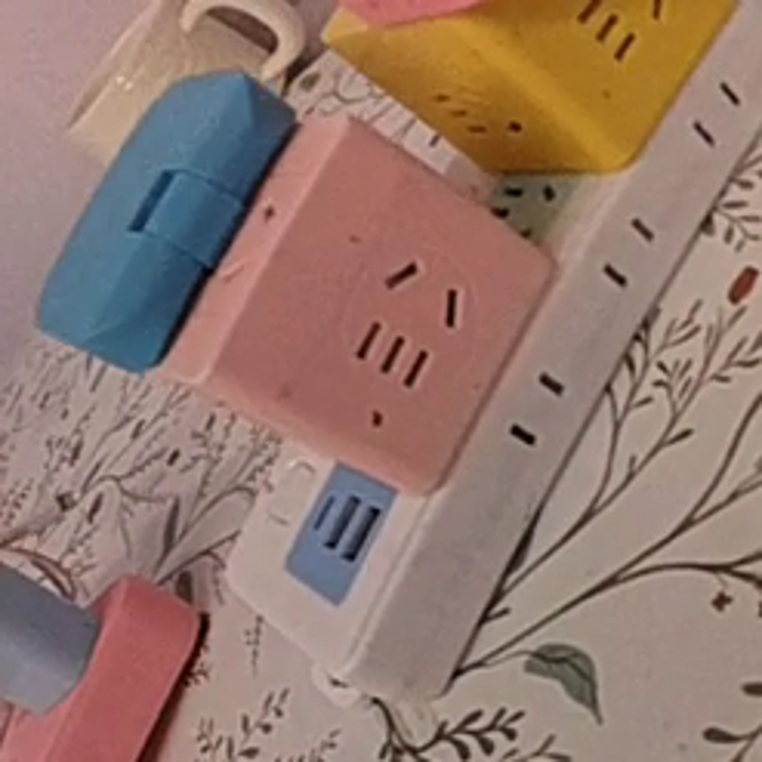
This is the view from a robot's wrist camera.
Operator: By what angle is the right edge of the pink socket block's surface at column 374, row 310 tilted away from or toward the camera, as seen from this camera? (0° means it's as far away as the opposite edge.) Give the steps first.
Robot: Normal (right, down, forward): [0.47, 0.13, -0.87]
Result: Away by 27 degrees.
